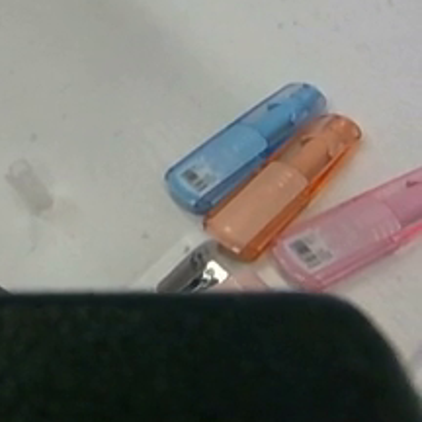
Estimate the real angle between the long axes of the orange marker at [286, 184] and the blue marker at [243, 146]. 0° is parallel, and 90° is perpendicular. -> 5°.
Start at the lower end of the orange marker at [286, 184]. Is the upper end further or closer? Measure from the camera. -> Further.
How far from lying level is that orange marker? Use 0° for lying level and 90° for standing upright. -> 3°.
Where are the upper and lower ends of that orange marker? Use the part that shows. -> [350, 120] and [225, 246]
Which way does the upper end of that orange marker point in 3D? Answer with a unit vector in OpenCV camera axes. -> [0.65, -0.70, 0.29]
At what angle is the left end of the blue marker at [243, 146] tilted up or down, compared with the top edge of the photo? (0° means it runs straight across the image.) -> Down by 39°.
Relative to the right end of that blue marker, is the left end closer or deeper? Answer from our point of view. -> Closer.
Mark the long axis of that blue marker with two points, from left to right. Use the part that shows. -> [176, 201] and [314, 88]
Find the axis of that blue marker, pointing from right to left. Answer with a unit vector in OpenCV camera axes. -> [-0.72, 0.65, -0.26]
